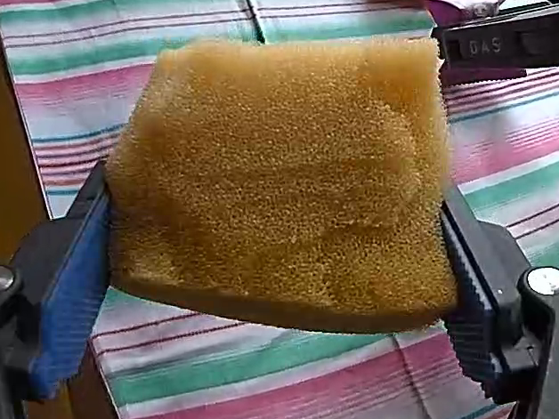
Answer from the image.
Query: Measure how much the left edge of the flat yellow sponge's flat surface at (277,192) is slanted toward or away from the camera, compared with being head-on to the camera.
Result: Away from the camera by 8°.
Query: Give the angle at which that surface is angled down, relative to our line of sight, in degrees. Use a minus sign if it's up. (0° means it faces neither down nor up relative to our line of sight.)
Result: -21
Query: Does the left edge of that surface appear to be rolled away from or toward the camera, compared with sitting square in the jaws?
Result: Away from the camera.
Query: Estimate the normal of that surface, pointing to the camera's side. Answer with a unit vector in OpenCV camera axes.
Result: [-0.12, -0.32, -0.94]
